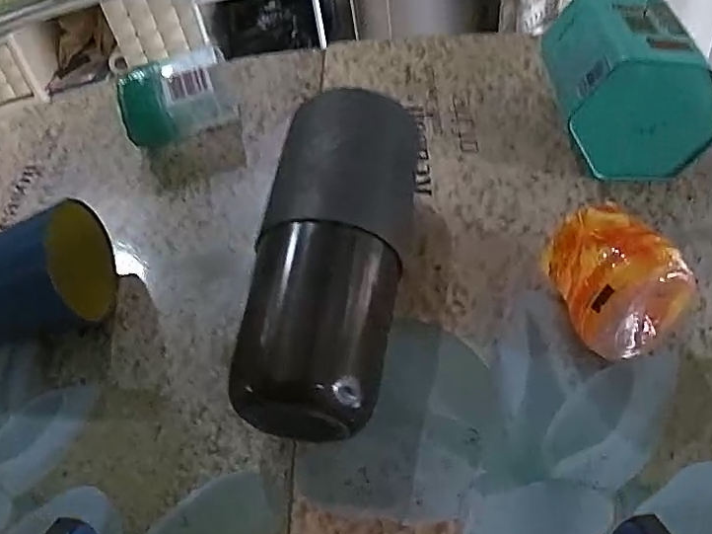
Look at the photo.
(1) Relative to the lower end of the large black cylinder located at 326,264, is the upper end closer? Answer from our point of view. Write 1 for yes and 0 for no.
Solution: 0
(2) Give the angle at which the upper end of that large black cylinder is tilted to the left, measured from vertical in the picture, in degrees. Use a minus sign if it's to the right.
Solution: -11
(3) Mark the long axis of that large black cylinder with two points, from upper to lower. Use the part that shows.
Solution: 360,90 and 294,439
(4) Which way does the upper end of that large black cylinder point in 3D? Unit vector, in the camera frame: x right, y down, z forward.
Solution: (0.14, -0.87, 0.47)
